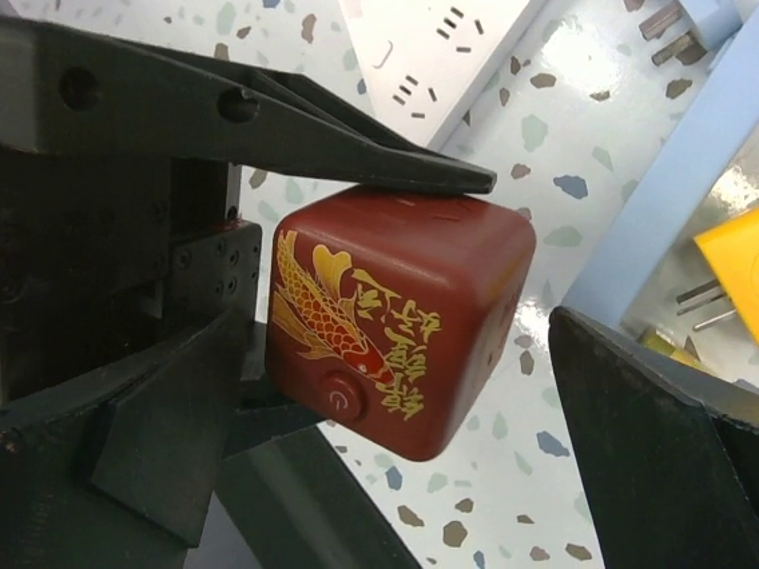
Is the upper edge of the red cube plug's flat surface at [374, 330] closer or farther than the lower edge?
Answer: closer
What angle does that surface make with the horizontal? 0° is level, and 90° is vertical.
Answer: 17°
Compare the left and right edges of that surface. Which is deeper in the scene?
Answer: left
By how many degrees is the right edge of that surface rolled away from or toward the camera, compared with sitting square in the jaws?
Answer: 25° toward
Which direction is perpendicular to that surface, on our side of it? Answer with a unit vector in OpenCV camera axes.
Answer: (-0.46, 0.37, -0.81)
